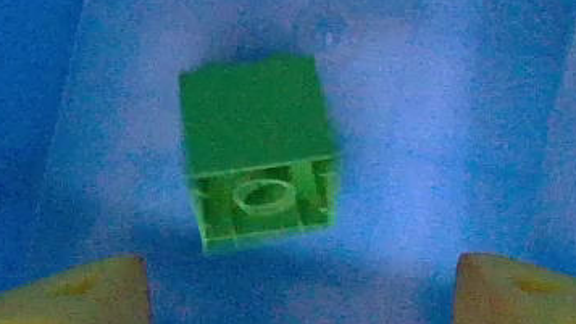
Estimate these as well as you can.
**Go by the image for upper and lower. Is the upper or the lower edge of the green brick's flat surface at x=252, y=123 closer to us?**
lower

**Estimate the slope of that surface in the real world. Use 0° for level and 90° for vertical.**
48°

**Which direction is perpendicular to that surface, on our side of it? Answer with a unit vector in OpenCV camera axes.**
(-0.02, -0.63, -0.78)

